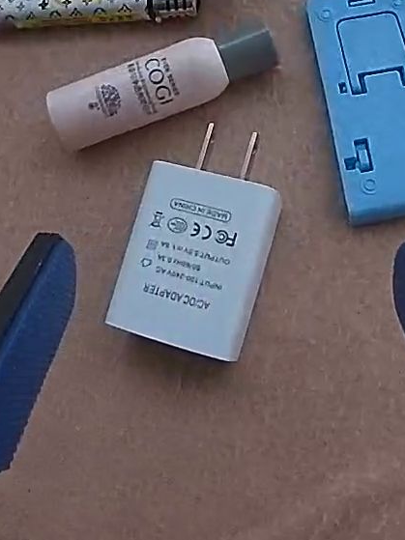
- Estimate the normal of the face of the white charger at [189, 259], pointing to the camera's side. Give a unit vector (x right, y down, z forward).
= [-0.16, -0.13, -0.98]
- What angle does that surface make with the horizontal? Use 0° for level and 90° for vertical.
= 2°.
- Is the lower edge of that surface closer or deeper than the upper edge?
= Closer.
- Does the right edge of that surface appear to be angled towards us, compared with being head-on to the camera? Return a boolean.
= True
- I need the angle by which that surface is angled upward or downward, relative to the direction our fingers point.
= 39° upward.
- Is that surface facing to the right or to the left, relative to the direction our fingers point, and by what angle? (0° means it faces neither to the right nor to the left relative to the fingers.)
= 8° to the left.
